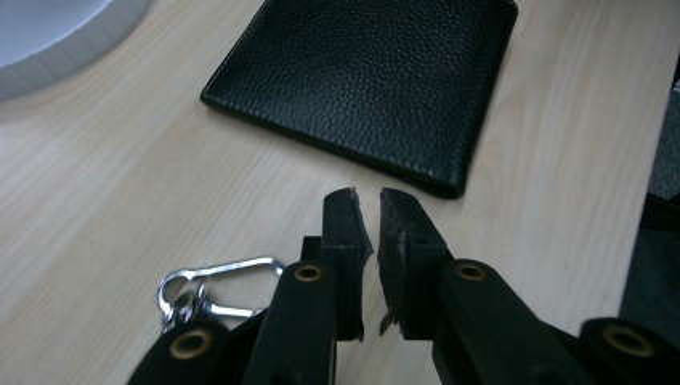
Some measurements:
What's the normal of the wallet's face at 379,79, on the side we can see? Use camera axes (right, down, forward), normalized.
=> [-0.02, -0.37, -0.93]
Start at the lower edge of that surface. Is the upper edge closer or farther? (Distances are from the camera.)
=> Farther.
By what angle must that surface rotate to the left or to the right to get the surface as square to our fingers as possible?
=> Turn it right by 1 degree.
